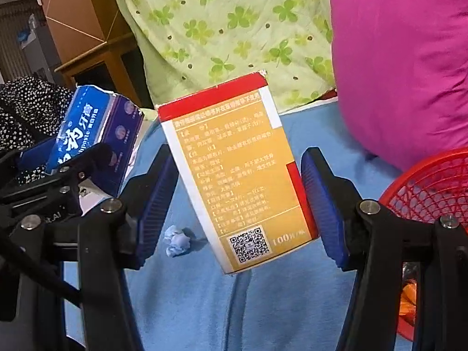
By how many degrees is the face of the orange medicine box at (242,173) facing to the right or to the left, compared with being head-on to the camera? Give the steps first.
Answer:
Normal (right, down, forward): (0.07, 0.12, -0.99)
Result: 6 degrees right
